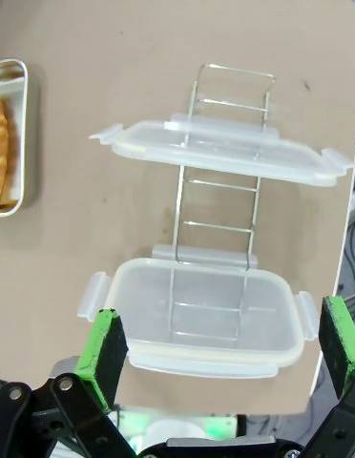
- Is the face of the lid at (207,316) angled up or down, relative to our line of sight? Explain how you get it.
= Normal (right, down, forward): (0.12, -0.89, -0.43)
Result: up
